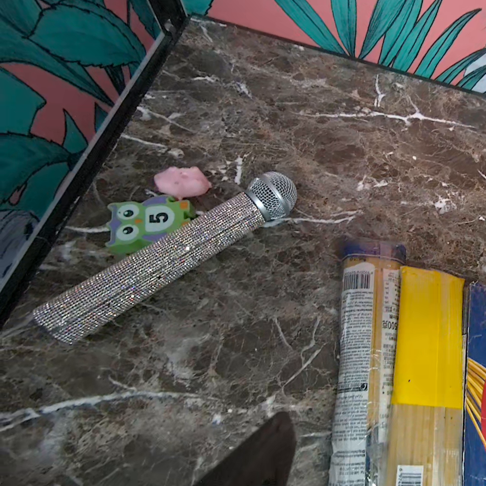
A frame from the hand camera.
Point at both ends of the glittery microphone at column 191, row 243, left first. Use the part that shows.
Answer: column 47, row 331 and column 292, row 182
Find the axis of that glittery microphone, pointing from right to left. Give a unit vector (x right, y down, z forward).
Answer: x=-0.81, y=0.59, z=-0.04
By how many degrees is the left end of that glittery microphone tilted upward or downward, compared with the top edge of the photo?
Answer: 31° down
